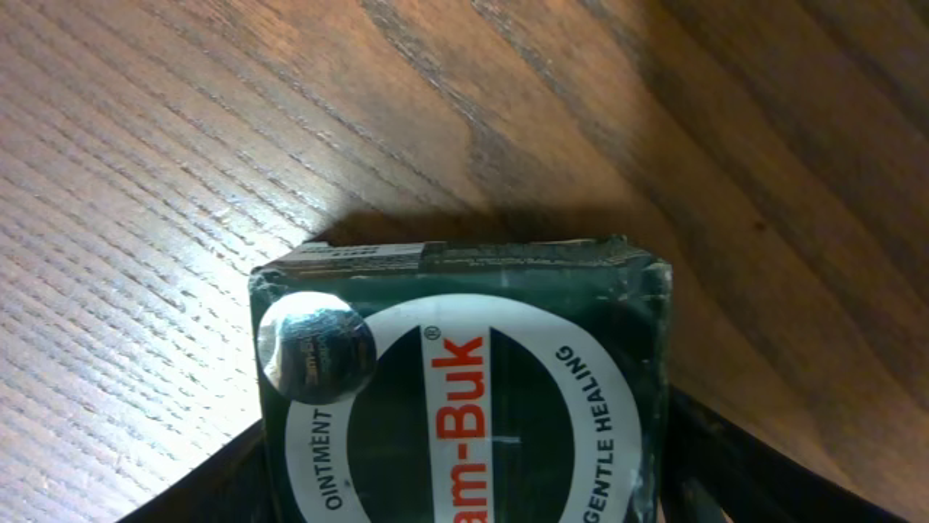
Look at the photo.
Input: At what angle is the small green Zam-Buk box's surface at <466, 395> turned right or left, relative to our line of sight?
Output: 0°.
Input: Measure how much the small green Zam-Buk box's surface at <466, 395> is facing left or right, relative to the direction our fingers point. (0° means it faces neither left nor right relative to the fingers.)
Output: 0°.
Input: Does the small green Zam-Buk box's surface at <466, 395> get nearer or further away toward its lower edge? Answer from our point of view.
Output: Further away.
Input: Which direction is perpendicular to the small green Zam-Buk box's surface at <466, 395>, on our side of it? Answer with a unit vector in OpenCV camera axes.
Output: (0.00, 0.21, -0.98)
